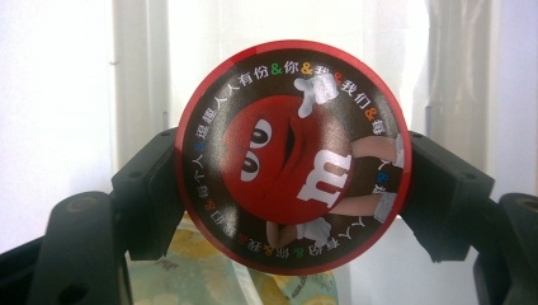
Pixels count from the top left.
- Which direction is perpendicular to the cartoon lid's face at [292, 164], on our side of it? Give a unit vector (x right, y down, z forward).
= x=-0.09, y=0.17, z=-0.98
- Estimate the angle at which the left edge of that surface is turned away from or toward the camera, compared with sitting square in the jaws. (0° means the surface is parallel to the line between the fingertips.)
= away from the camera by 5°
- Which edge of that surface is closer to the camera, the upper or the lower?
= the upper edge
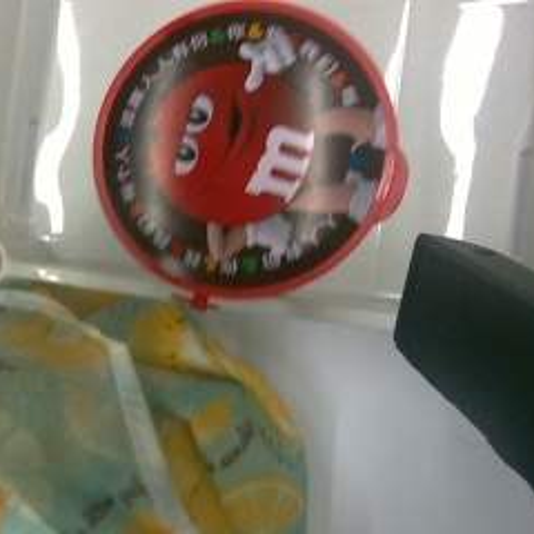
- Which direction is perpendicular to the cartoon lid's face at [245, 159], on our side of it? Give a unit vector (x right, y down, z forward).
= x=0.02, y=0.00, z=-1.00
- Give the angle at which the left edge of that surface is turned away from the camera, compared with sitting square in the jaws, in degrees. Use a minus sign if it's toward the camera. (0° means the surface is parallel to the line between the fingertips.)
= 13
